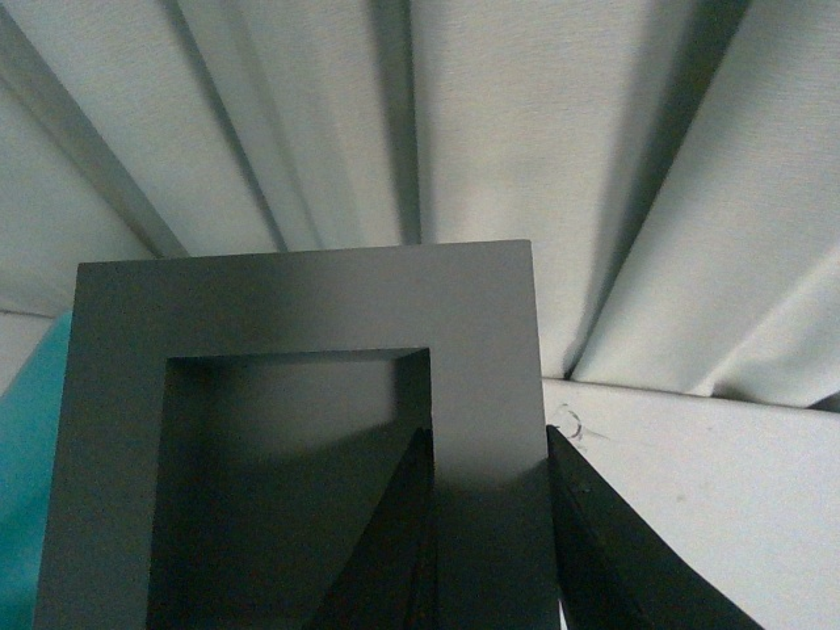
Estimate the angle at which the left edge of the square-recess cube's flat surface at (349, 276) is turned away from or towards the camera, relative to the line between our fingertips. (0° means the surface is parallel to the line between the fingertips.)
4° away
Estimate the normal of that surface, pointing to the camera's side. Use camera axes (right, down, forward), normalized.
(-0.06, -0.25, -0.97)
